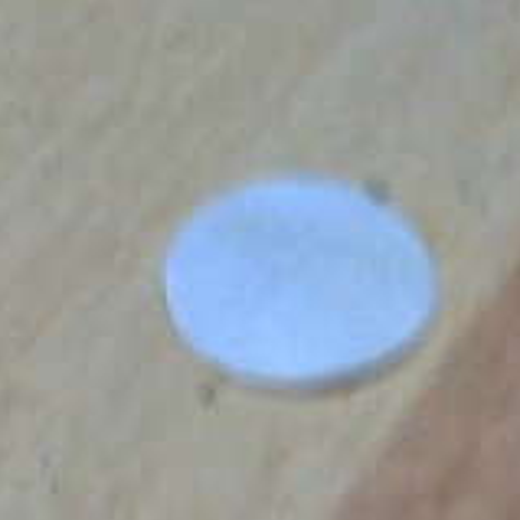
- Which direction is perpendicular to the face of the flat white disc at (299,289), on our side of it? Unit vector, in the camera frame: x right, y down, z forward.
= (0.05, -0.64, -0.77)
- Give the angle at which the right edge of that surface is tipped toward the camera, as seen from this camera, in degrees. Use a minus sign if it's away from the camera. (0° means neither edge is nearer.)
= -5
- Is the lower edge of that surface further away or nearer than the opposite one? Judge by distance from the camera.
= Nearer
